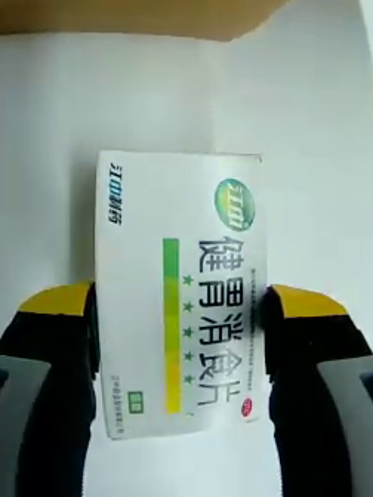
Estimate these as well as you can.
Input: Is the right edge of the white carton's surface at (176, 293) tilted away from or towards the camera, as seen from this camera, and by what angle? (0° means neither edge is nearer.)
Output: 10 degrees away from the camera
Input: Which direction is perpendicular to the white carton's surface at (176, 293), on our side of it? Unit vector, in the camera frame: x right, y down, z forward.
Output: (0.19, 0.06, -0.98)
